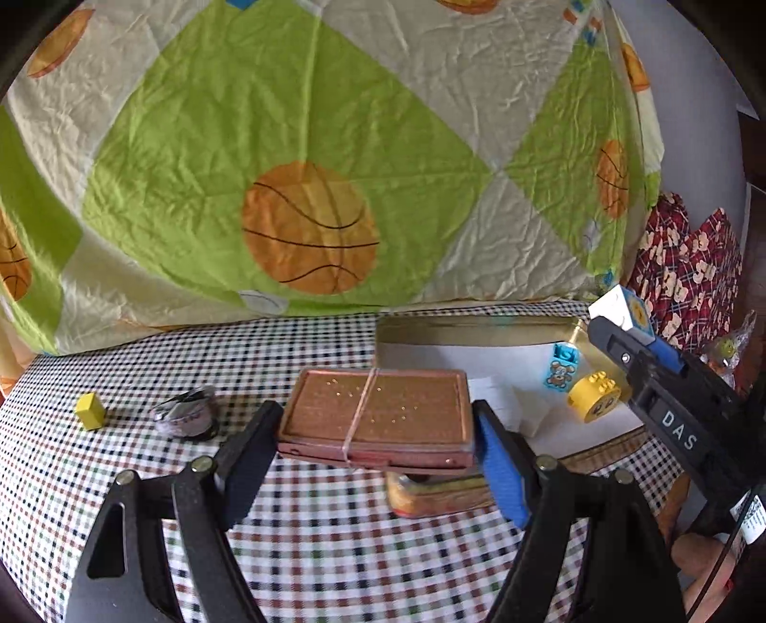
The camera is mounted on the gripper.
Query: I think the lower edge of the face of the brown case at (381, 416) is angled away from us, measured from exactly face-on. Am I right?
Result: nope
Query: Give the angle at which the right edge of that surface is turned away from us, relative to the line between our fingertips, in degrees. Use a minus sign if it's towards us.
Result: -7
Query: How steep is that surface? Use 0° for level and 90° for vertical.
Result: 8°
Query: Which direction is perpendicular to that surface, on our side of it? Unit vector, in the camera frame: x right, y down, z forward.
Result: (-0.09, -0.84, -0.54)
